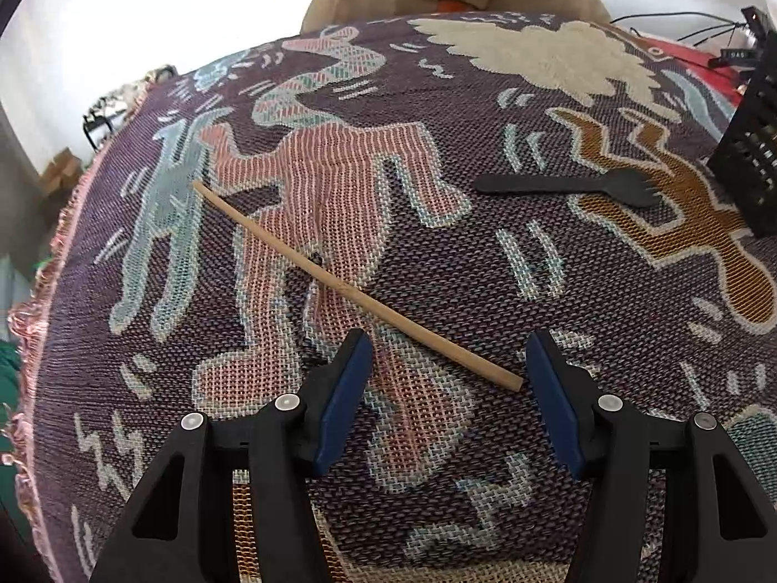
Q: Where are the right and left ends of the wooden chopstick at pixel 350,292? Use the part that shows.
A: 521,387 and 192,182
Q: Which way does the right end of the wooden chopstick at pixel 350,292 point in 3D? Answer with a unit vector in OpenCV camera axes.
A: (0.81, 0.45, -0.38)
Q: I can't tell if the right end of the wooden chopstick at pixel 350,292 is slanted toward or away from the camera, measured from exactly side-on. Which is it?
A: Toward.
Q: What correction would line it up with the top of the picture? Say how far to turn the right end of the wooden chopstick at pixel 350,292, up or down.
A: Turn it 32° up.
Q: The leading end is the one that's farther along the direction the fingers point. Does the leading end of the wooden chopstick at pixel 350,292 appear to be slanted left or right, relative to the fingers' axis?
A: Left.
